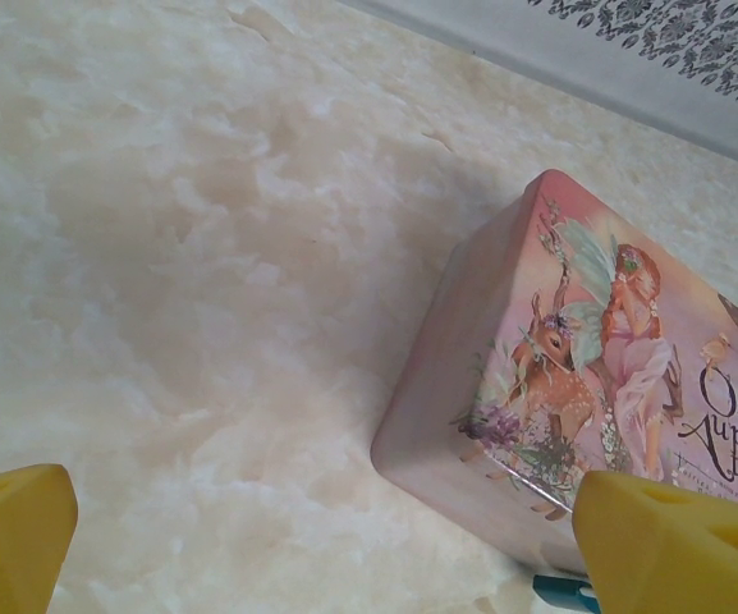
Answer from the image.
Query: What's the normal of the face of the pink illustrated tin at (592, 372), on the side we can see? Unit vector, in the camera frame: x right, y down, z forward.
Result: (0.46, -0.37, -0.81)
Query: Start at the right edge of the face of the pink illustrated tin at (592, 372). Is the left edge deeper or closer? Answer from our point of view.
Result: Closer
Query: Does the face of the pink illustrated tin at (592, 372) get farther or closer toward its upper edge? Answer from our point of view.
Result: Farther
